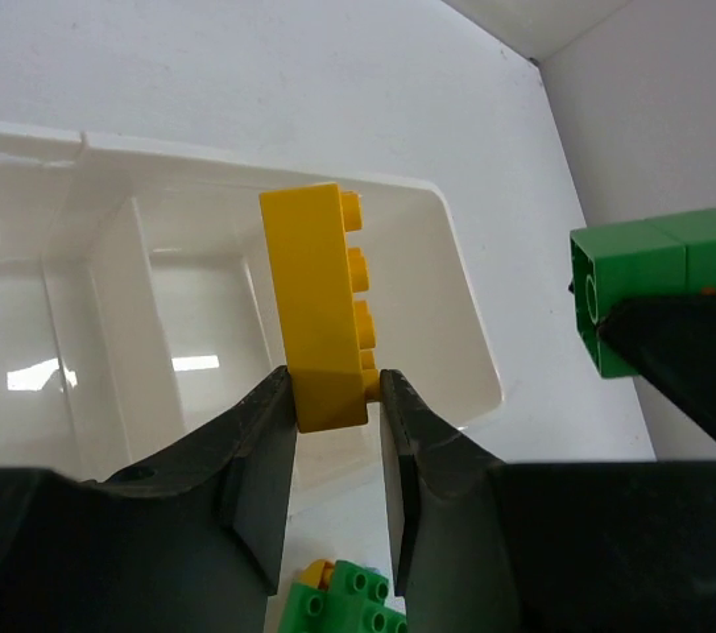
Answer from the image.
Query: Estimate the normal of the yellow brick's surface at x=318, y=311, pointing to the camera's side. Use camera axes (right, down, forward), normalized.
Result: (0.00, 0.19, -0.98)
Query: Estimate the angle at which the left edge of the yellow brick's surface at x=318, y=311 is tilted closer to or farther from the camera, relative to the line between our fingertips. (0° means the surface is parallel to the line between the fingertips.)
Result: 1 deg closer
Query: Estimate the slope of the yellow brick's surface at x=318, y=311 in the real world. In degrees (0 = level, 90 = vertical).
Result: 51 deg
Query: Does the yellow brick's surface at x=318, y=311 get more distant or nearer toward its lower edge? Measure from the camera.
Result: more distant
